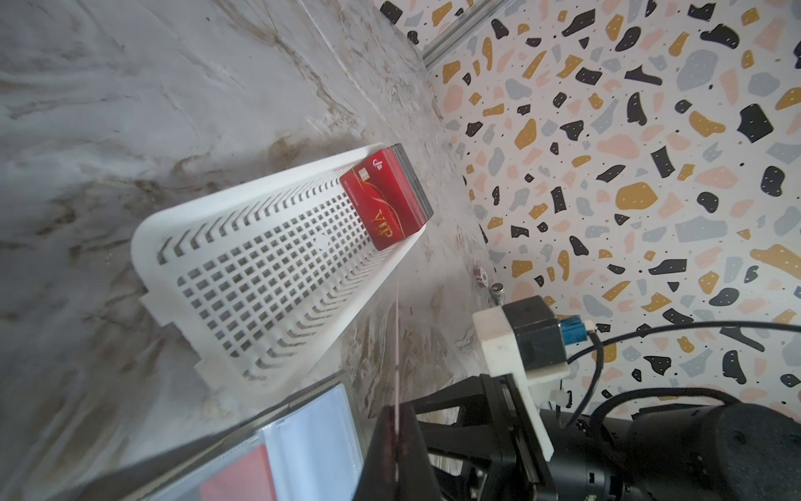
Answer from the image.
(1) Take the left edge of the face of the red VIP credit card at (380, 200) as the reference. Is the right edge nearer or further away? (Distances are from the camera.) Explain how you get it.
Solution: Normal (right, down, forward): x=-0.20, y=0.35, z=-0.91
Result: Nearer.
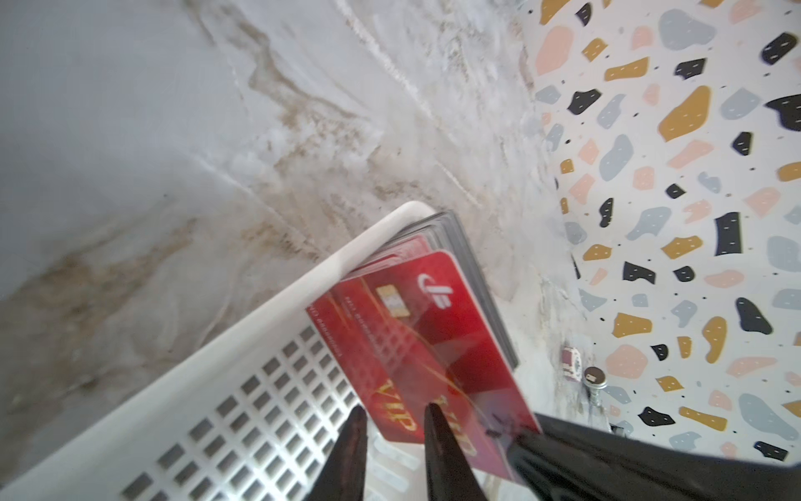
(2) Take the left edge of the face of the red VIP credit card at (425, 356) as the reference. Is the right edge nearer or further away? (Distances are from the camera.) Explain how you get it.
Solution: Normal (right, down, forward): x=-0.55, y=0.43, z=-0.71
Result: Nearer.
